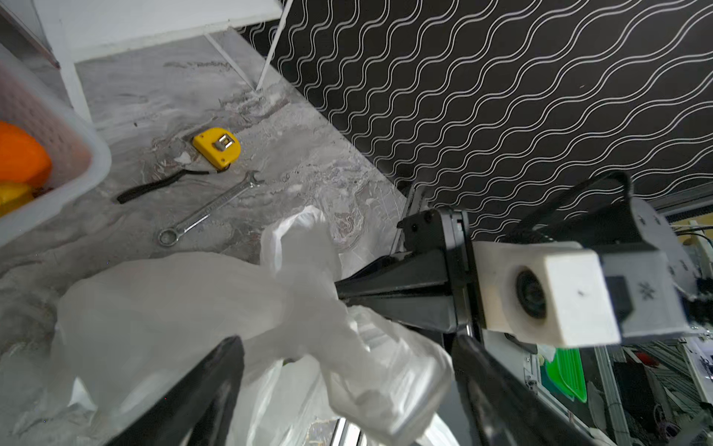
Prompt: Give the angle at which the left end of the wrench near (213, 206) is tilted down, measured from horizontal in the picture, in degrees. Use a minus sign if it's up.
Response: 35

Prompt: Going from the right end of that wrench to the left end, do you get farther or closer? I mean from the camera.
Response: closer

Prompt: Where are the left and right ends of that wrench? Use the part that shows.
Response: (159, 244) and (259, 174)

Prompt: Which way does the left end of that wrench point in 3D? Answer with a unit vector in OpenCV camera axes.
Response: x=-0.48, y=0.60, z=-0.64

